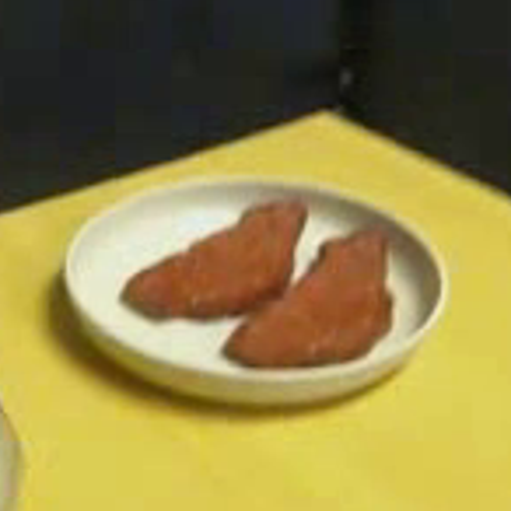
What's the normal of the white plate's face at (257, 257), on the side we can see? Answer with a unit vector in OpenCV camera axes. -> (0.09, -0.84, -0.54)
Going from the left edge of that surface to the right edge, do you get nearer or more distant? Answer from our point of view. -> more distant
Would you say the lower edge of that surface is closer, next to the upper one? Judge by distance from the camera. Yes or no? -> yes
